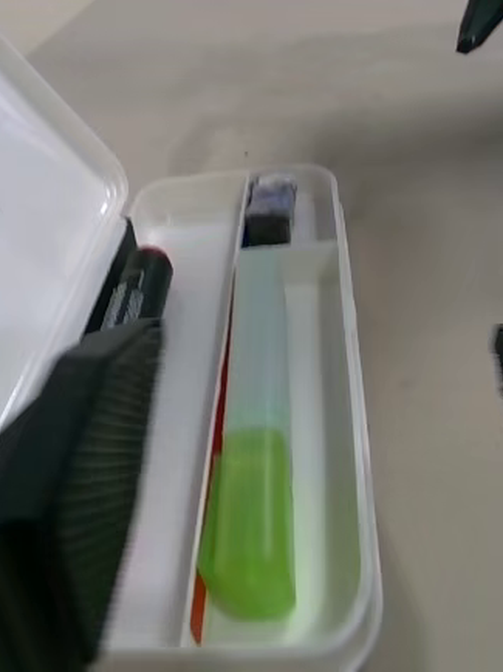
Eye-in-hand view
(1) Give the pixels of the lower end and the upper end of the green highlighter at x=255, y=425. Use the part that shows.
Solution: x=245, y=620 and x=264, y=249
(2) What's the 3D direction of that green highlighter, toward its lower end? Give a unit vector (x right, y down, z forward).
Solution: x=-0.04, y=0.66, z=-0.75
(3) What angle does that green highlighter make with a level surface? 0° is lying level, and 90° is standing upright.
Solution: 3 degrees
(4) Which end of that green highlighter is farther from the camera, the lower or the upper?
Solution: The upper end
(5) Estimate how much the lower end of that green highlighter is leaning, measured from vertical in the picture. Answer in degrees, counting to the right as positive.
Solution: -3
